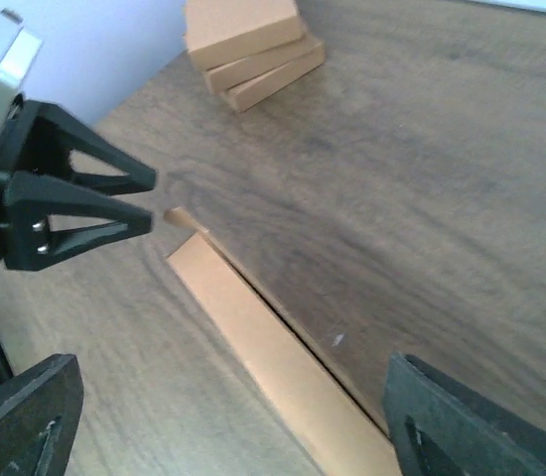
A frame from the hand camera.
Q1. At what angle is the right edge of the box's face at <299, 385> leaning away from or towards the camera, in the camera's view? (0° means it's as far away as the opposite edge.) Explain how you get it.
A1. Normal (right, down, forward): [-0.26, -0.42, -0.87]
Result: towards by 11°

